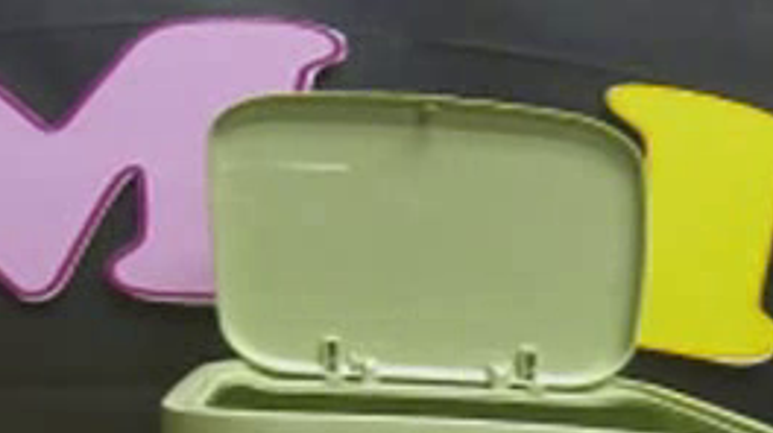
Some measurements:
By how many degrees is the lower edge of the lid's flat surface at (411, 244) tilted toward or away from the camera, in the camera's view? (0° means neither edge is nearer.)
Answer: Away from the camera by 7°.
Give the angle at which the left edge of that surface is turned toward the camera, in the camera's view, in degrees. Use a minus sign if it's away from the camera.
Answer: 8
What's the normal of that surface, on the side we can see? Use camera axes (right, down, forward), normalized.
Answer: (0.12, 0.09, -0.99)
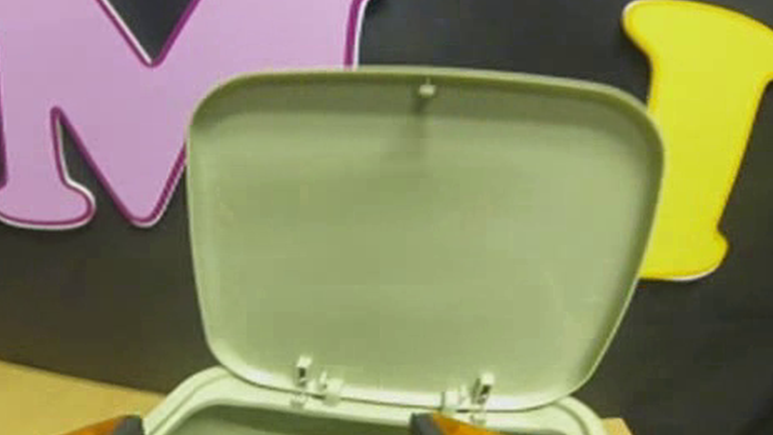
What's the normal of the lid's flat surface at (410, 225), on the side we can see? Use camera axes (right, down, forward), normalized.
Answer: (-0.06, 0.35, -0.94)
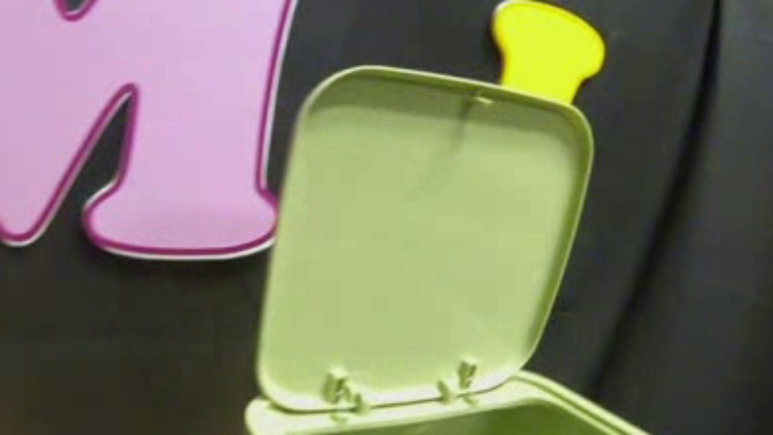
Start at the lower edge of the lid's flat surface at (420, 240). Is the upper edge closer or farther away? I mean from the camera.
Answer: Closer.
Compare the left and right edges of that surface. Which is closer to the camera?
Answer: The left edge.
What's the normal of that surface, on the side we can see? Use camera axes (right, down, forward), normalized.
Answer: (0.50, 0.26, -0.83)
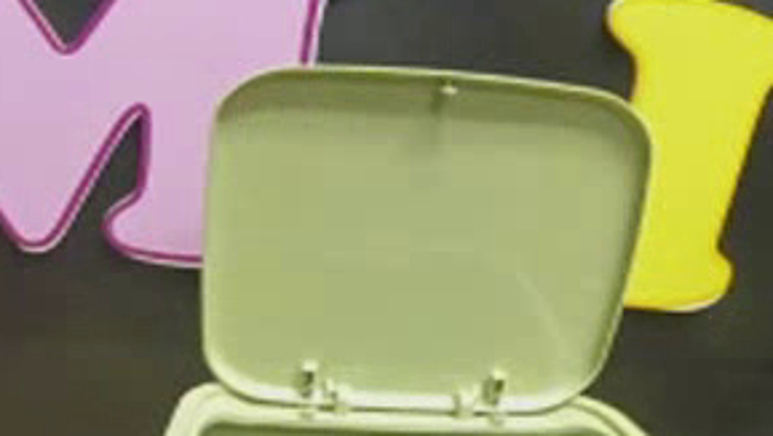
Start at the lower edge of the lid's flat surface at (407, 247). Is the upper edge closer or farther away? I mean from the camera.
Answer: Closer.
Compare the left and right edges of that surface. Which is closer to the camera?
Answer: The left edge.
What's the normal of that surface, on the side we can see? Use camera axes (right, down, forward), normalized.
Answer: (0.14, 0.27, -0.95)
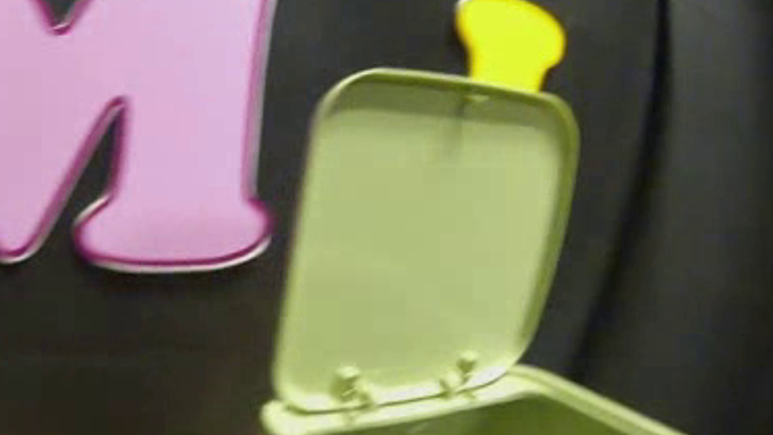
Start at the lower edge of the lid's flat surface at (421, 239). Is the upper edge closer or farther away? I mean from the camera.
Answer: Closer.
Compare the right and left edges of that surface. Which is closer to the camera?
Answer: The left edge.
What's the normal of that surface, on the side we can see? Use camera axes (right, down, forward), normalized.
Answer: (0.61, 0.24, -0.76)
